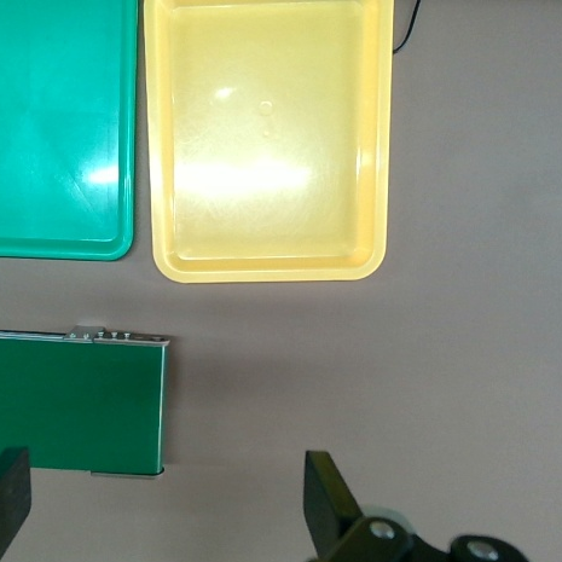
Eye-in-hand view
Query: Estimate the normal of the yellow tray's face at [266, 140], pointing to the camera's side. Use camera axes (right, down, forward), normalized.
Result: [0.15, 0.11, -0.98]
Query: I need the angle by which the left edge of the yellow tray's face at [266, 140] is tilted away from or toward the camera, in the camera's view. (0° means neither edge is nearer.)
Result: Toward the camera by 7°
